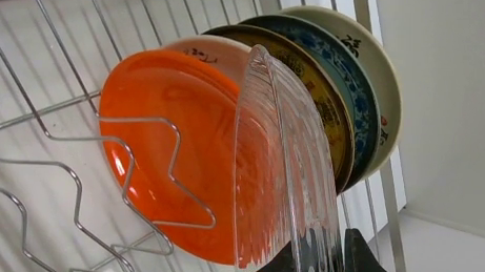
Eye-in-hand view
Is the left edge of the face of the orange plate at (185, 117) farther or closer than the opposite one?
farther

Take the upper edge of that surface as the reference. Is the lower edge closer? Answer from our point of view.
no

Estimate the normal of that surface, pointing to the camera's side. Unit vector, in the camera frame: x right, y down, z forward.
(-0.57, 0.47, -0.67)

